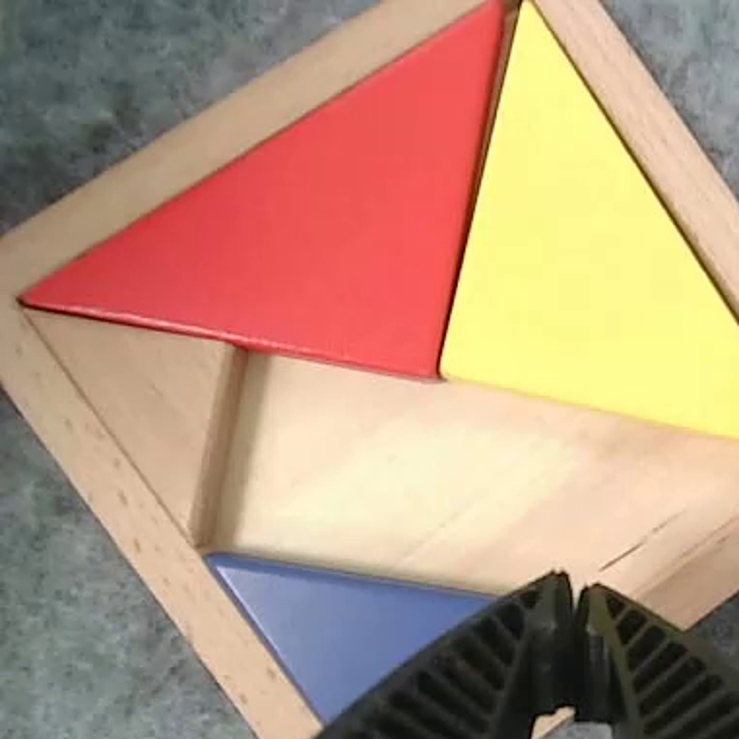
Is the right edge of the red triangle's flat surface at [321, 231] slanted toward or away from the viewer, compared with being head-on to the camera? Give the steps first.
Normal (right, down, forward): [-0.17, -0.16, -0.97]
Result: toward the viewer
